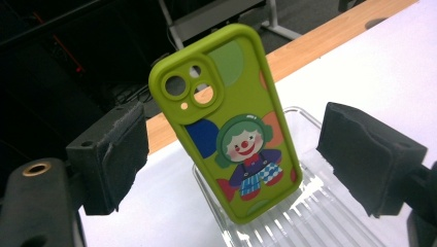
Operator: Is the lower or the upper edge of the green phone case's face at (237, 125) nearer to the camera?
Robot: The upper edge
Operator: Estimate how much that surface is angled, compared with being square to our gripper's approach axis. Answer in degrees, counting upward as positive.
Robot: -4
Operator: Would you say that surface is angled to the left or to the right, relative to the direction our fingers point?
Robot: To the right
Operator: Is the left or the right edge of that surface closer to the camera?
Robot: The left edge
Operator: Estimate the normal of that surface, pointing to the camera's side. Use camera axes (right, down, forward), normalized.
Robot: [0.34, 0.35, -0.87]
